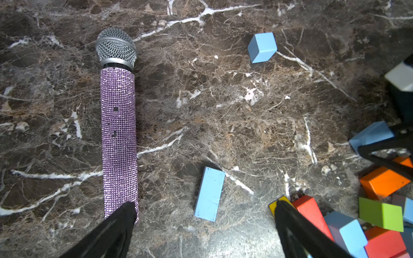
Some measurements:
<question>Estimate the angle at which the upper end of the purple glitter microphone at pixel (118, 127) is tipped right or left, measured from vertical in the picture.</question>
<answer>2° left.</answer>
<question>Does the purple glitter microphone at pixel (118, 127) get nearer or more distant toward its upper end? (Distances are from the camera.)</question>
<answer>More distant.</answer>
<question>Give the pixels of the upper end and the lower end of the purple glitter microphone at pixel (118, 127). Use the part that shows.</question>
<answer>(115, 28) and (121, 225)</answer>
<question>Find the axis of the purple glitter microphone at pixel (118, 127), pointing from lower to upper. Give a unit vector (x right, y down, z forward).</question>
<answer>x=-0.11, y=-0.99, z=0.10</answer>
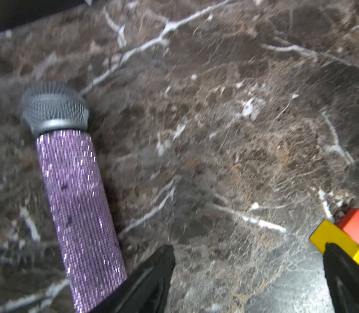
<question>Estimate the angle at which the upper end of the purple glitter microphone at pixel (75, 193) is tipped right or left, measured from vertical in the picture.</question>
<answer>13° left.</answer>
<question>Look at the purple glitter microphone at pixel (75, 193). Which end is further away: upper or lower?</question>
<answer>The upper end.</answer>
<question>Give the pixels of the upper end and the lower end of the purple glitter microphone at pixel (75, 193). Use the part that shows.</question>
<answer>(49, 82) and (101, 303)</answer>
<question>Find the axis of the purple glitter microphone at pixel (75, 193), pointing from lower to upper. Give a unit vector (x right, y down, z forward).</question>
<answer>x=-0.32, y=-0.91, z=0.28</answer>
